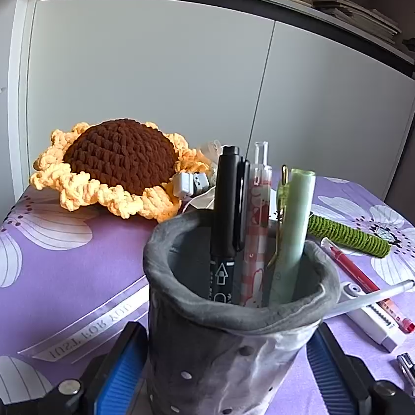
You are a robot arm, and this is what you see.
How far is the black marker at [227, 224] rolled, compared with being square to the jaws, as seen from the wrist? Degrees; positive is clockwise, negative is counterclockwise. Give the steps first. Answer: Ends: upper [234, 146]; lower [219, 302]
Axis, lower to upper (right, down, forward): (0.09, -1.00, 0.00)
Fingers: (0.06, -0.12, 0.99)
Result: 5
